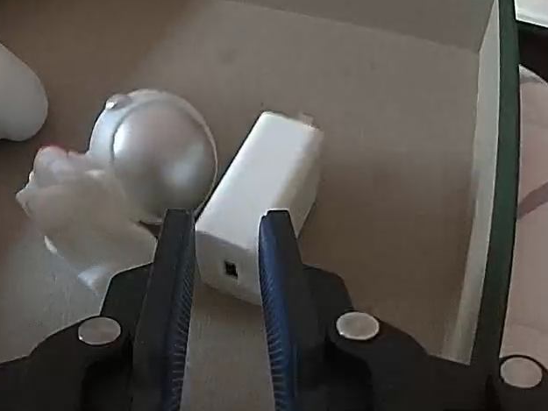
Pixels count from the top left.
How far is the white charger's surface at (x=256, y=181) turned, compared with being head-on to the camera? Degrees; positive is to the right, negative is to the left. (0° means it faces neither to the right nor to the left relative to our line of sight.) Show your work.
Normal (right, down, forward): [-0.03, -0.53, -0.85]
Result: -4
